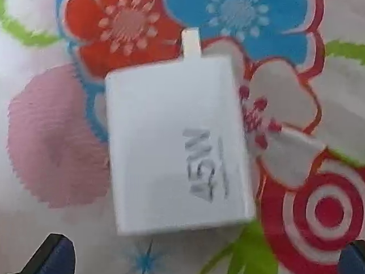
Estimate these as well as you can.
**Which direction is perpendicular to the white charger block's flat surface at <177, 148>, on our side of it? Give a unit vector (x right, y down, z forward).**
[-0.12, -0.19, -0.97]

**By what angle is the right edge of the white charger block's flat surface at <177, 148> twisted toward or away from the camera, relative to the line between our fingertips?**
toward the camera by 4°

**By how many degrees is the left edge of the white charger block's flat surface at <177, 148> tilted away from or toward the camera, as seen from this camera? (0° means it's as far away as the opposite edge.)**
away from the camera by 8°

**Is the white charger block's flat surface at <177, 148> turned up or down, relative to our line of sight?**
up

